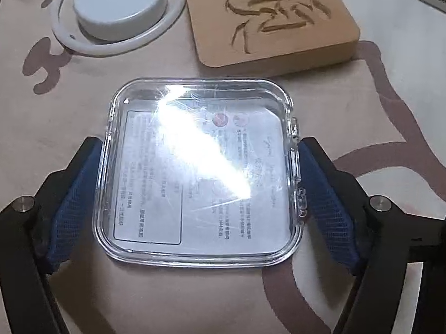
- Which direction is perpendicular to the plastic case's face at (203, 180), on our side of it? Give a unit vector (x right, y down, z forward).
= [0.01, -0.23, -0.97]
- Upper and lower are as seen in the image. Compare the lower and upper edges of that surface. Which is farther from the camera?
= upper
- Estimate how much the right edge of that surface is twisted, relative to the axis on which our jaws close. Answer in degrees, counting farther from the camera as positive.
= -3
